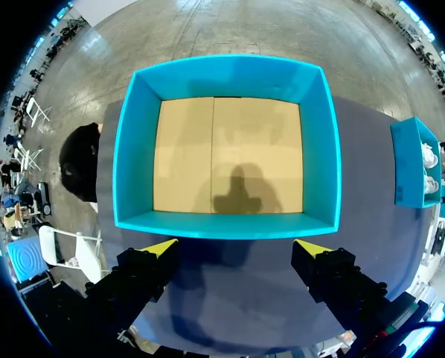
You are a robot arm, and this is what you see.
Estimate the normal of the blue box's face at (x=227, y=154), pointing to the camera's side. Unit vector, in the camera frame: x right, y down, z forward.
x=-0.08, y=-0.02, z=-1.00
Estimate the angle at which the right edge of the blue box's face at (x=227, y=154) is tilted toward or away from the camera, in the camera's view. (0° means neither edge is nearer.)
3 degrees toward the camera
